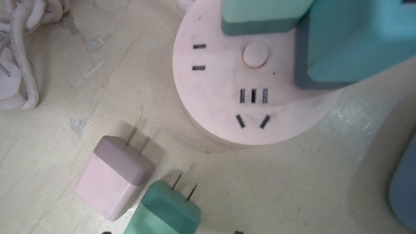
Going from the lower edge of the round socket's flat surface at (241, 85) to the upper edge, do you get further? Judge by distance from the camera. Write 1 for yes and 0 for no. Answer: 1
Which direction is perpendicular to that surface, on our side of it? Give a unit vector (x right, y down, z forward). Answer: (0.03, -0.18, -0.98)
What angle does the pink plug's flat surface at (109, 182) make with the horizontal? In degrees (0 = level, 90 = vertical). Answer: 2°.
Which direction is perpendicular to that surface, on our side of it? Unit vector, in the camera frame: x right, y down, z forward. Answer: (0.02, -0.15, -0.99)
